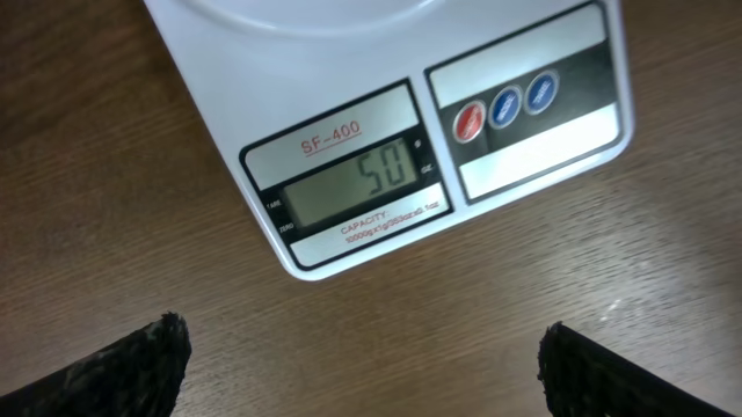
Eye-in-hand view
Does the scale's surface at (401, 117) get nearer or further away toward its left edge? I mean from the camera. nearer
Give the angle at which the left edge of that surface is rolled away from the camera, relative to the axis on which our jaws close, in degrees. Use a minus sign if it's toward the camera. -6
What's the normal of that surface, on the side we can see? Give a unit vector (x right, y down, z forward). [0.09, 0.31, -0.95]
